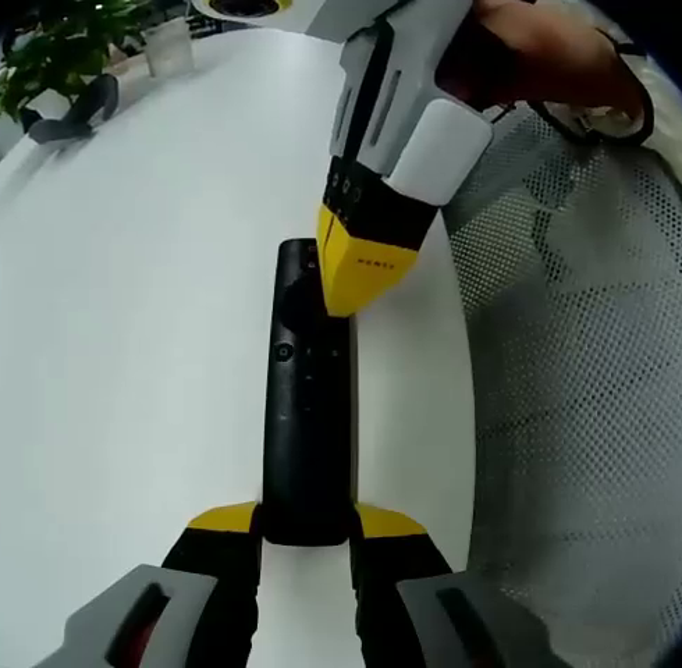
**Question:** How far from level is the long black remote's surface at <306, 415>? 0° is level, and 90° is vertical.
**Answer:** 2°.

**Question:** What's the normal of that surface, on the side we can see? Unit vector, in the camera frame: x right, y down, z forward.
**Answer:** [0.10, -0.35, -0.93]

